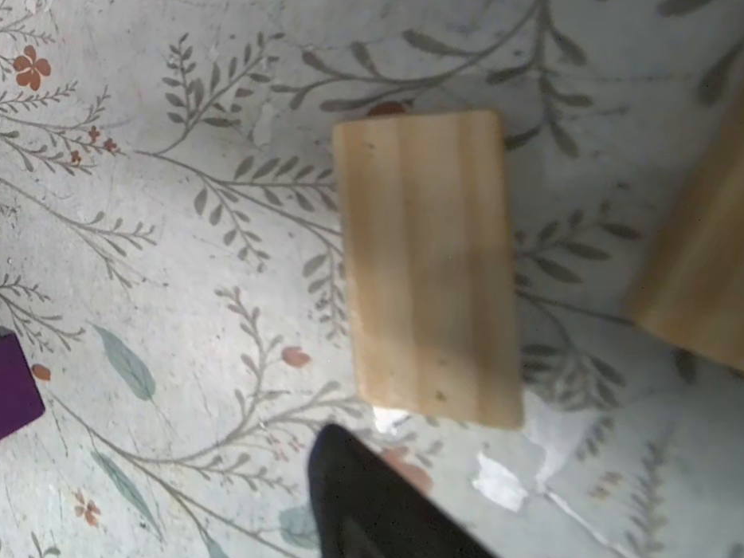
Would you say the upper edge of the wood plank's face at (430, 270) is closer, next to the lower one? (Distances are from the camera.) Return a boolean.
True
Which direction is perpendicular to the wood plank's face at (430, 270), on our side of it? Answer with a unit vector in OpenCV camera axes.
(-0.09, 0.29, -0.95)
